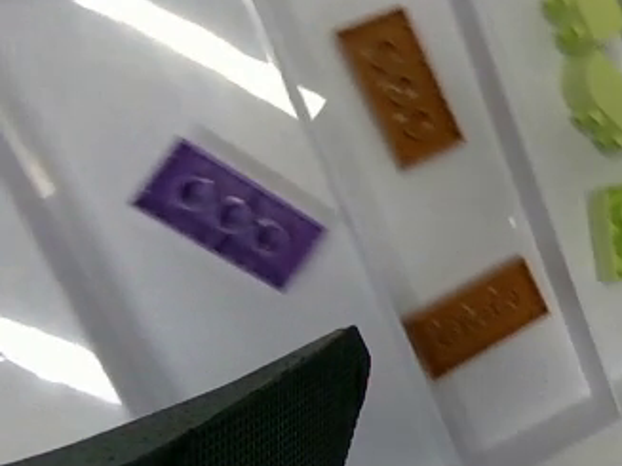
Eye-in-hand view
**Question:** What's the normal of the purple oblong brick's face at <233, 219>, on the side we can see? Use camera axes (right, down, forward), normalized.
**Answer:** [0.08, 0.09, -0.99]

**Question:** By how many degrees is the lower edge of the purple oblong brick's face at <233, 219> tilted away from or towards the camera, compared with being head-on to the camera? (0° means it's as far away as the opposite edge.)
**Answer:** 4 degrees away

